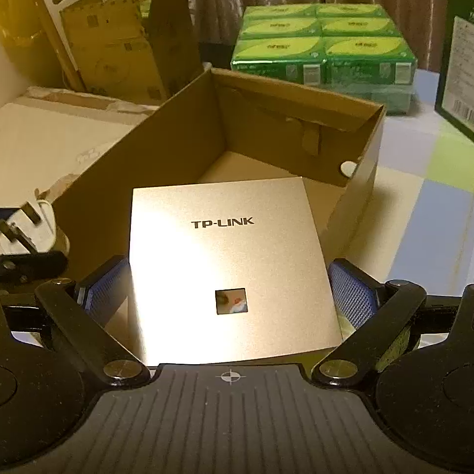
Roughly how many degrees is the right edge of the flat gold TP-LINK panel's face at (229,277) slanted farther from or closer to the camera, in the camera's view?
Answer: farther from the camera by 1°
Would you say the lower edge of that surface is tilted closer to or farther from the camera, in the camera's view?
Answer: closer to the camera
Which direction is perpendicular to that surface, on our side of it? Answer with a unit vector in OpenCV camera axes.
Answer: [0.03, -0.51, -0.86]
